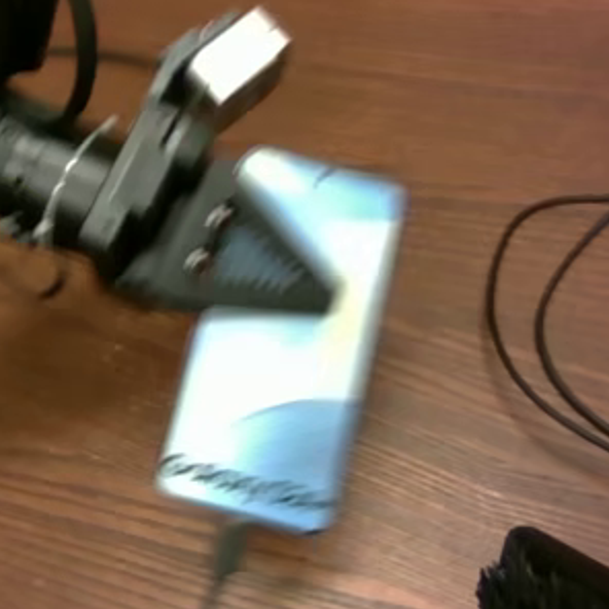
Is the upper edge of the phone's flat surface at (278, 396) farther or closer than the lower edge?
farther
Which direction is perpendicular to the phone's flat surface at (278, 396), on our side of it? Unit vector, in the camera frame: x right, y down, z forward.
[0.02, -0.27, -0.96]
